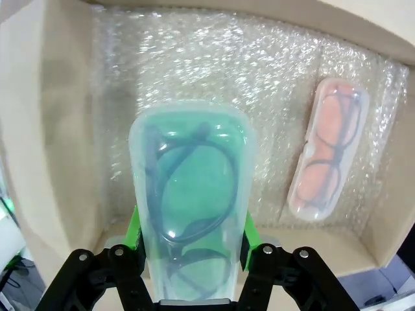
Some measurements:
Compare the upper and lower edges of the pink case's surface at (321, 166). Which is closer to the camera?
The upper edge.
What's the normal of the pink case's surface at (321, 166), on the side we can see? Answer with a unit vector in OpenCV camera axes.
[-0.17, 0.34, -0.93]
